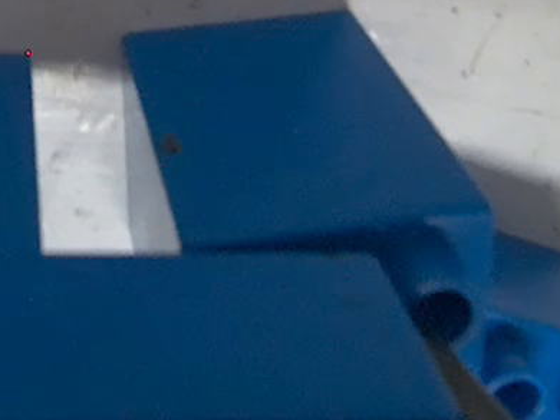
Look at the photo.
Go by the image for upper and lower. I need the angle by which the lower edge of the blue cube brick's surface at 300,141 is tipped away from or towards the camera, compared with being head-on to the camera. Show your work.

Normal (right, down, forward): [0.08, -0.75, -0.66]
Result: 52 deg towards

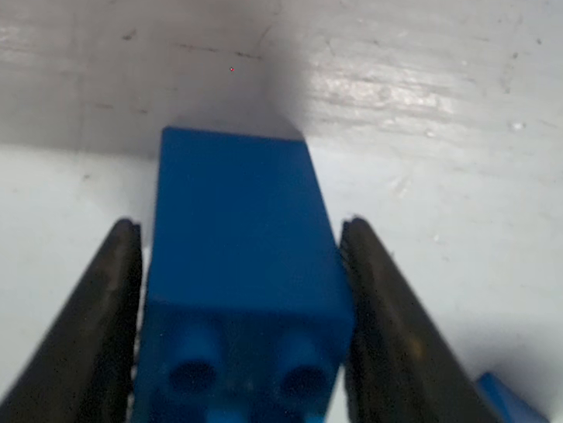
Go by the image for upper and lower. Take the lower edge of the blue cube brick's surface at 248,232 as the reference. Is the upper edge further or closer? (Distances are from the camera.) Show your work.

Normal (right, down, forward): [0.16, -0.77, -0.62]
Result: further

